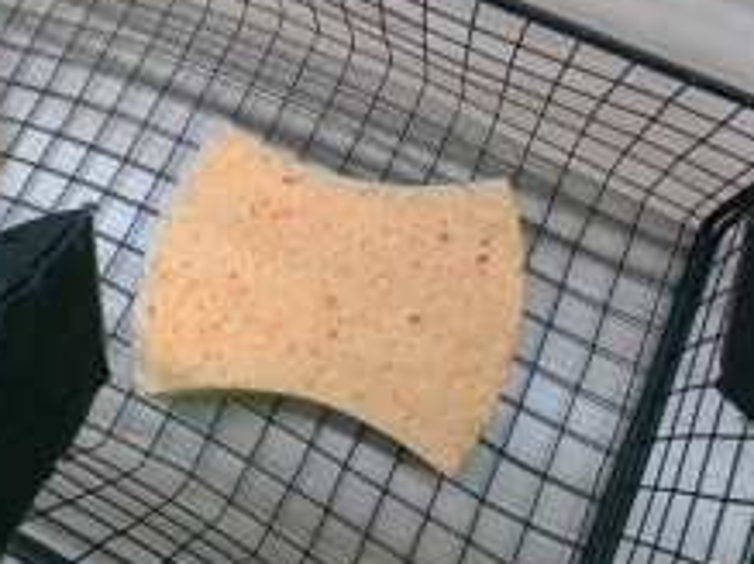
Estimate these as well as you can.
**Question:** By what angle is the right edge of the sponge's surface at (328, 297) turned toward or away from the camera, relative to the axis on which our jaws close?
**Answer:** toward by 3 deg

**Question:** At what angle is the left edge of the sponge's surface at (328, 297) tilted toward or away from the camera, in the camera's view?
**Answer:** away by 4 deg

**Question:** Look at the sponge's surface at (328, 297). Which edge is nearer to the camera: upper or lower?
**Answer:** lower

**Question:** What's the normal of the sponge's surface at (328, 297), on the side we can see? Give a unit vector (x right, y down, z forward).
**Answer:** (-0.01, -0.22, -0.97)

